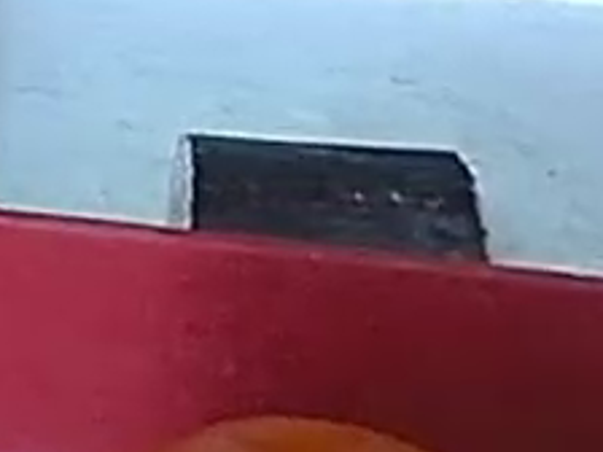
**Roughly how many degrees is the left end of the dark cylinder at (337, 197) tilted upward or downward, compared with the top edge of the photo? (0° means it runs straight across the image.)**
4° upward

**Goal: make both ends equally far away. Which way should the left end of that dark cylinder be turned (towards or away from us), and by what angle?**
turn it 7° away from us

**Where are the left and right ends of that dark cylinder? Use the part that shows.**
(182, 186) and (492, 209)

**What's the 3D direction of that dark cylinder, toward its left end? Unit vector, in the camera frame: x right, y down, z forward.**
[-0.99, -0.07, -0.11]

